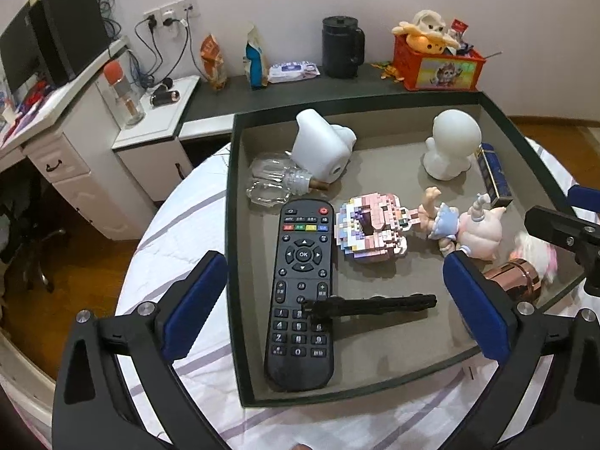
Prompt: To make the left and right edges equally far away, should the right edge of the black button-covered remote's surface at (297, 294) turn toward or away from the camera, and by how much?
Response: Turn it 8 degrees away from the camera

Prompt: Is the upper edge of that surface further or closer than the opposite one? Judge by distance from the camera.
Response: Further

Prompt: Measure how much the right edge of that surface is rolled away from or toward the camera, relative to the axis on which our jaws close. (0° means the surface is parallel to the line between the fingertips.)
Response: 1 degree toward the camera

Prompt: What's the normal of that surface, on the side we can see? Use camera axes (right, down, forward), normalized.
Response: [-0.11, -0.51, -0.85]

